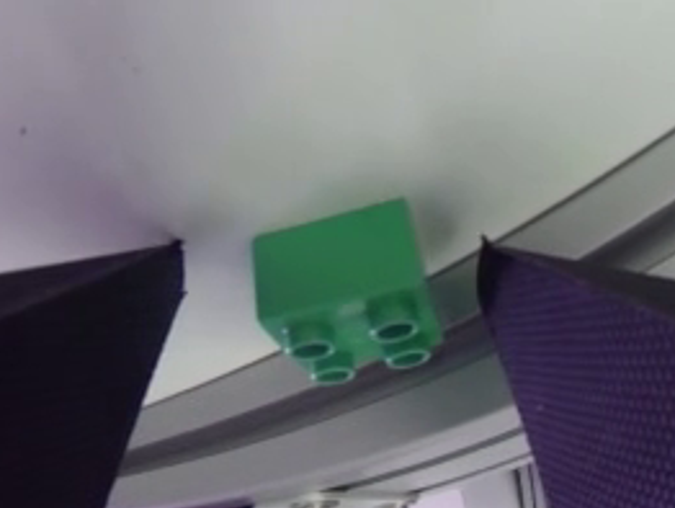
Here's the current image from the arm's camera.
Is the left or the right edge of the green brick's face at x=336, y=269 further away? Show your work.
Normal (right, down, forward): [-0.22, -0.47, -0.86]
Result: The left edge
